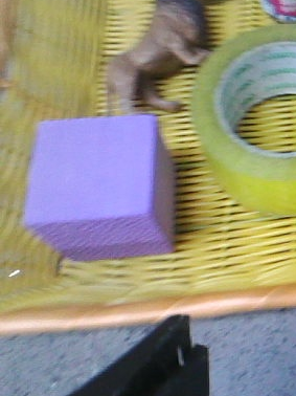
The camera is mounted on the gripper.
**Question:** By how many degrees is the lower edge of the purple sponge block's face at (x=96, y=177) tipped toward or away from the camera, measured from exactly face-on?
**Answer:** Toward by 29°

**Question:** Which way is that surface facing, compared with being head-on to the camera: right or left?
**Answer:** Left

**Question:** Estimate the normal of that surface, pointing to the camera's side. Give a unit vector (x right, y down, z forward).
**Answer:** [-0.26, -0.43, -0.87]

